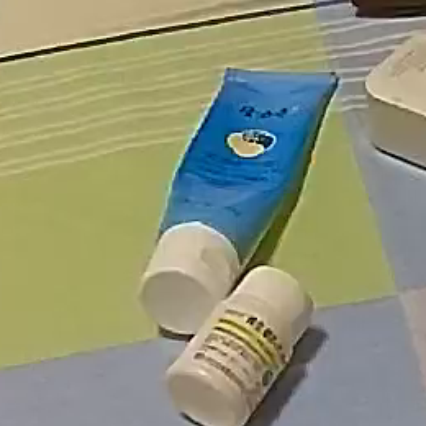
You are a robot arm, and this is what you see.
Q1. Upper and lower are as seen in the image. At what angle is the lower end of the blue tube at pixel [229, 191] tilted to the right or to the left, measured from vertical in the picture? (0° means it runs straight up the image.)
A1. 27 degrees left.

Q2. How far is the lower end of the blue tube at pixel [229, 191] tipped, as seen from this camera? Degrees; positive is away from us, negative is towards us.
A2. -57

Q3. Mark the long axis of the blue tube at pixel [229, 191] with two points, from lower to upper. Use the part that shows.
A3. [162, 329] and [299, 56]

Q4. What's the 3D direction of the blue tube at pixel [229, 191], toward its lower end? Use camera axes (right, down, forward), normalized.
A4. x=-0.26, y=0.52, z=-0.82

